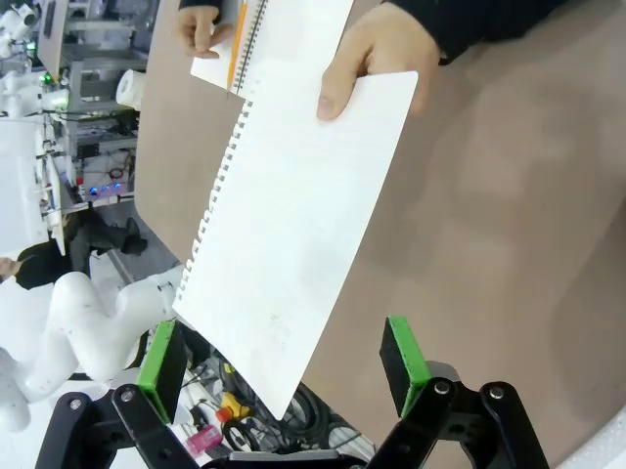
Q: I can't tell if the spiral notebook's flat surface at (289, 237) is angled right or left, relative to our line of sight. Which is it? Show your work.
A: Normal (right, down, forward): [-0.54, -0.14, -0.83]
Result: left
